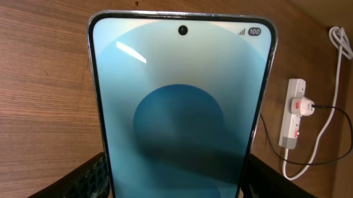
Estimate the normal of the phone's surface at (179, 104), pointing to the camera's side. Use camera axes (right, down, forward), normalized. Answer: (0.01, 0.35, -0.94)
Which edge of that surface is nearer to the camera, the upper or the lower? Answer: The upper edge
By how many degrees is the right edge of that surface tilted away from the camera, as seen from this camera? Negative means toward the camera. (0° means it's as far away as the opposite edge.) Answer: 1
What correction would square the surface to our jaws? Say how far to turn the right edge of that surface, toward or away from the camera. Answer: Turn it 1° toward the camera
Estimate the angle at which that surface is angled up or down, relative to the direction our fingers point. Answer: 6° up
